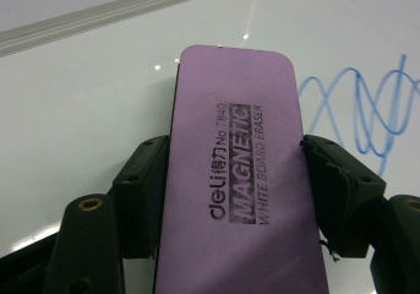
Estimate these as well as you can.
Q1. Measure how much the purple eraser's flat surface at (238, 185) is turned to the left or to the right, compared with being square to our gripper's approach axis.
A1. 6 deg right

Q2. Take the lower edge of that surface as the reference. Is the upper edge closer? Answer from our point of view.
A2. No

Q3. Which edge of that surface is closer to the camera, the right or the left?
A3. Left

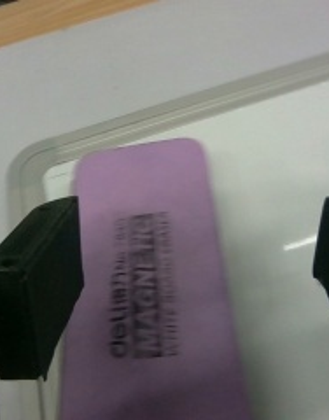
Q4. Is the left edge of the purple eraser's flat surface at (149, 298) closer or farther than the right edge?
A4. Farther

